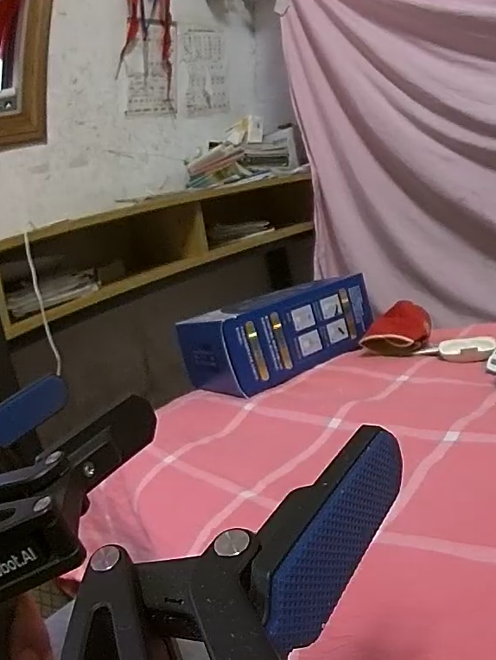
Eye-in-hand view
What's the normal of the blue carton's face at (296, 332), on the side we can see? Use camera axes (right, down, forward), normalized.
(0.44, -0.04, -0.89)
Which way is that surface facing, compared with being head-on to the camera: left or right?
right
